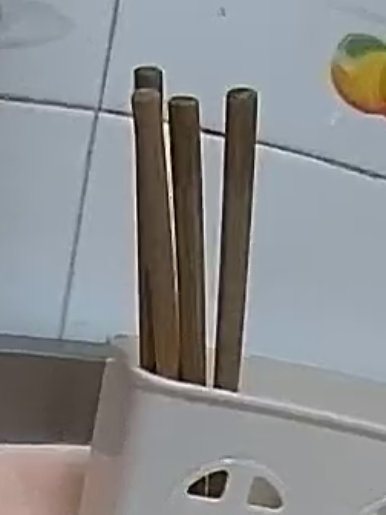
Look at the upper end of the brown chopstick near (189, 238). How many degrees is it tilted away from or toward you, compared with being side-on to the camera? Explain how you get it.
Ends: upper (183, 95); lower (192, 383)
Axis, lower to upper (right, down, forward): (0.00, -0.86, -0.52)
Result: 31° toward me
